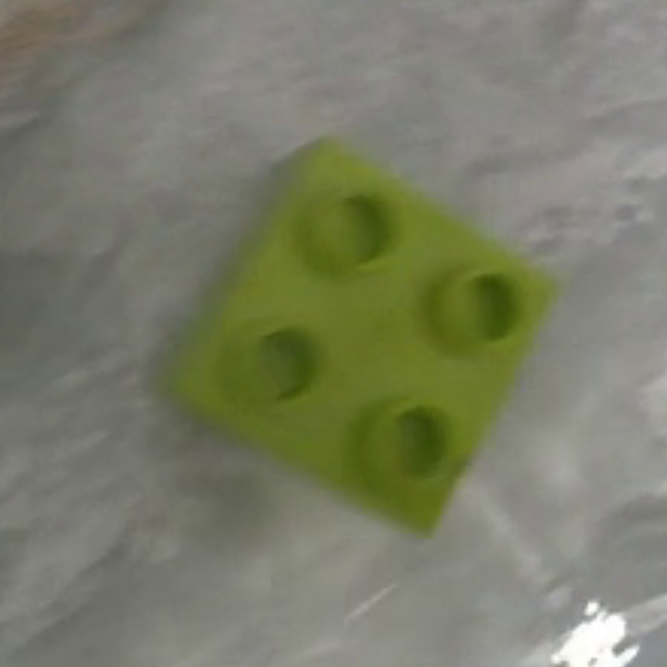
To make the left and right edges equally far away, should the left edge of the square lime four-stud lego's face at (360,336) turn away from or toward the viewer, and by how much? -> Turn it away from the viewer by 15°
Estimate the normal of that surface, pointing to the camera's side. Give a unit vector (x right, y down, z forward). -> (0.23, -0.01, -0.97)
